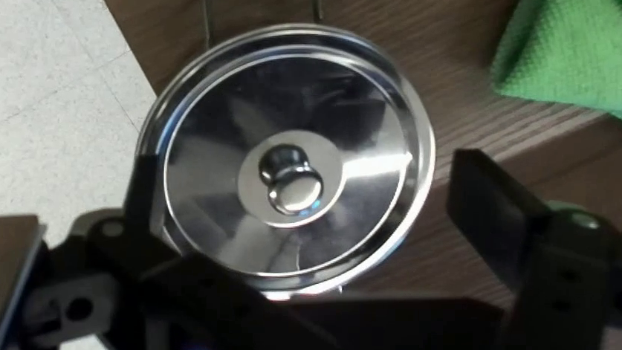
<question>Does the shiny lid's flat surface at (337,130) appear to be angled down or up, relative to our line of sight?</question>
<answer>down</answer>
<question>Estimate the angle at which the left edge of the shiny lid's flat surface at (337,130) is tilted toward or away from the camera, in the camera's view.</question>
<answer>toward by 17°</answer>
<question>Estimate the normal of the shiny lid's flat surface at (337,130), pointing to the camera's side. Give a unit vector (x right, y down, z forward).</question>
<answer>x=0.24, y=0.36, z=-0.90</answer>
